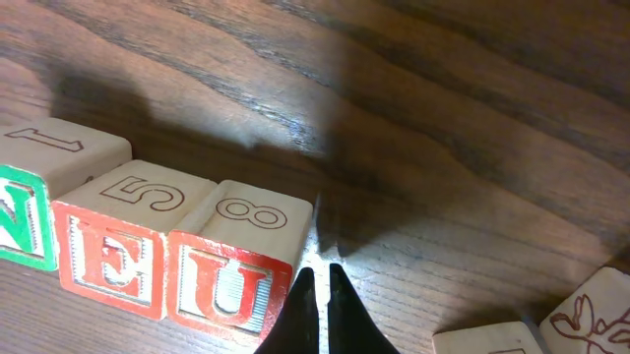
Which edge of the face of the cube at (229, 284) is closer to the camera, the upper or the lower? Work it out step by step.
Normal (right, down, forward): [-0.12, 0.34, -0.93]
Result: Upper
